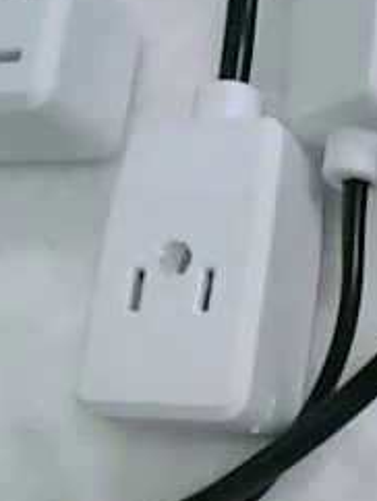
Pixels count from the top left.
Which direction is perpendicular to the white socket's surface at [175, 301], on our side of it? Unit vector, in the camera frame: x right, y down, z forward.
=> [-0.51, -0.33, -0.80]
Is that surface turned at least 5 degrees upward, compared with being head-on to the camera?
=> yep
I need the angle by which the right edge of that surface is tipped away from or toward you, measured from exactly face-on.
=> toward by 33 degrees
